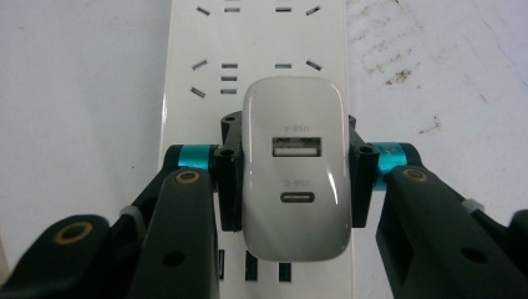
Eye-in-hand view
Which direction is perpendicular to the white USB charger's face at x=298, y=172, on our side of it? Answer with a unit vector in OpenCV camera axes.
(-0.03, -0.16, -0.99)

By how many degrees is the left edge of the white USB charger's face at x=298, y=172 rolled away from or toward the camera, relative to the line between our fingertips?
2° away

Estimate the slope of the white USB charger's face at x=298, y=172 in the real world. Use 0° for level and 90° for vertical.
0°

